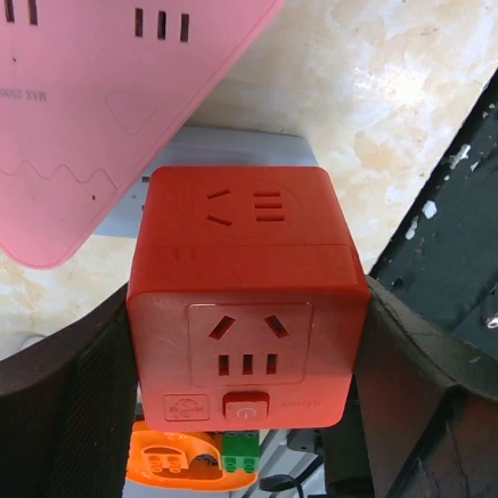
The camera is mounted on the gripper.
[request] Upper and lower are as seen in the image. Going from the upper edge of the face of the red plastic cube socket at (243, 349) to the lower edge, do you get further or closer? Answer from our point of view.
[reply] further
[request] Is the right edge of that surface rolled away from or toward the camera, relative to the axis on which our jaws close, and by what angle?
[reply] 4 degrees away
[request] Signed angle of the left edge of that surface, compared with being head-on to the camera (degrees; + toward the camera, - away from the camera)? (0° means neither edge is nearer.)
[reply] 5
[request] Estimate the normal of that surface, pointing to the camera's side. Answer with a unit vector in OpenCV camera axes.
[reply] (0.07, 0.53, -0.85)
